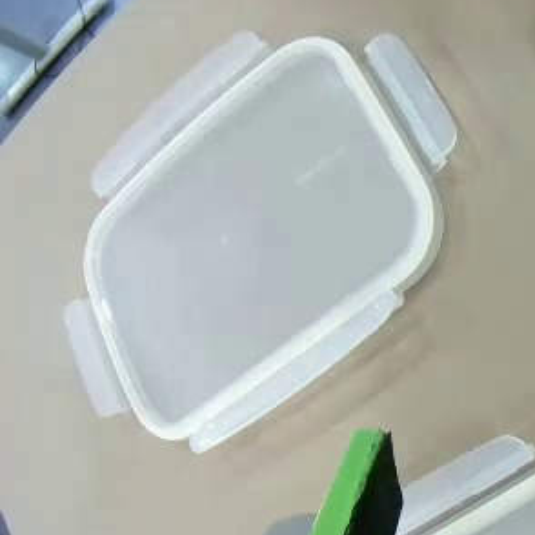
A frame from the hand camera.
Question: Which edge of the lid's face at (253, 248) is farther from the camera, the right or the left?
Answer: the left edge

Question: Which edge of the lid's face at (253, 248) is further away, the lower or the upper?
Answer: the upper edge

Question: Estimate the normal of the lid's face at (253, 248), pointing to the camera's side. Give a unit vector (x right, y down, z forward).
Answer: (-0.55, -0.11, -0.83)

